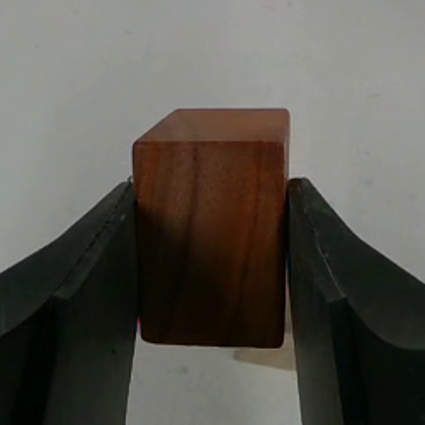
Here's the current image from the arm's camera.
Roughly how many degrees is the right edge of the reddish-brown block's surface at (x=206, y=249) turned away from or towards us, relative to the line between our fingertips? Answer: 4° towards
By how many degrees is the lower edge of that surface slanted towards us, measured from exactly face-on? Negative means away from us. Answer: -20
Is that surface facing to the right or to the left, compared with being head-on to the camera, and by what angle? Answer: 8° left
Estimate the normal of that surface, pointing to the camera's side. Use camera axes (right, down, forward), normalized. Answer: x=-0.12, y=0.29, z=-0.95
